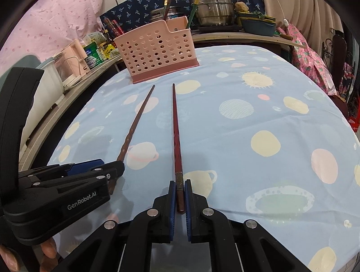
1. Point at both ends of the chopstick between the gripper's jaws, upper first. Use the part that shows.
x=173, y=83 and x=181, y=213
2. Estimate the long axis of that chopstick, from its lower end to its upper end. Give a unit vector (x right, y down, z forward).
(-0.06, -0.70, 0.71)
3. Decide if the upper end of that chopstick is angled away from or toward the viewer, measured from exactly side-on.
away
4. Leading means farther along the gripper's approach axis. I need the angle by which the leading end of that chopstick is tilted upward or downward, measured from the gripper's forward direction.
up by 36°
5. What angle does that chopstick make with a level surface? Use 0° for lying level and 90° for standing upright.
1°
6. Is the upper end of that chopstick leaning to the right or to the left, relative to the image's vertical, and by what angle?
left by 3°
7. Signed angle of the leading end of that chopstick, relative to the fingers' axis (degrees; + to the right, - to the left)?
-4
